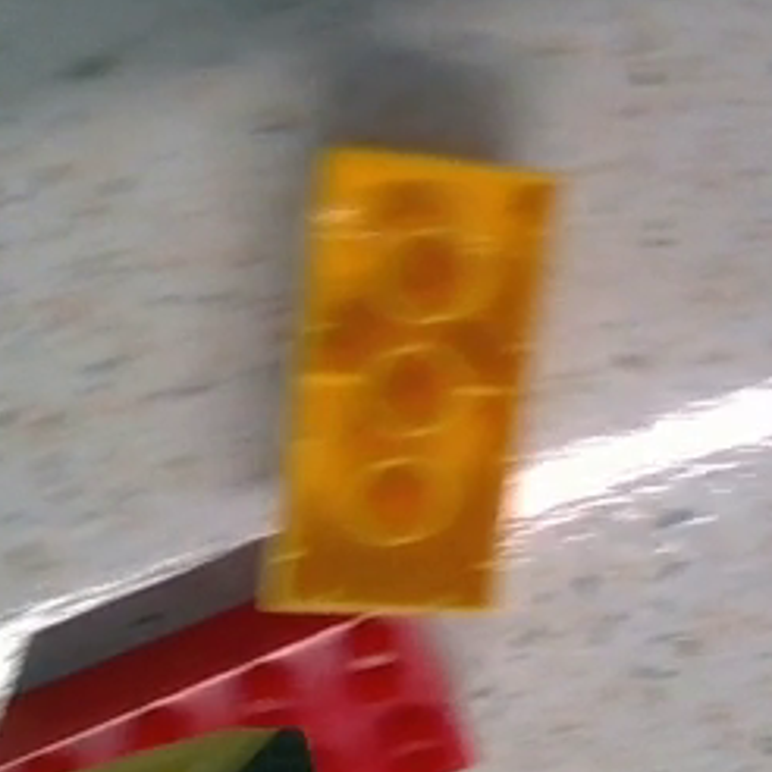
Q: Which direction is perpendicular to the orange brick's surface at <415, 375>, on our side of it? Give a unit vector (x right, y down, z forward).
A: [0.06, 0.29, -0.96]
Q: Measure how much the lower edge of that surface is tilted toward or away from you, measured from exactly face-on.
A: away from me by 16°
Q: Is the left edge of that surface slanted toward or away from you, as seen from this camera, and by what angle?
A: toward me by 5°
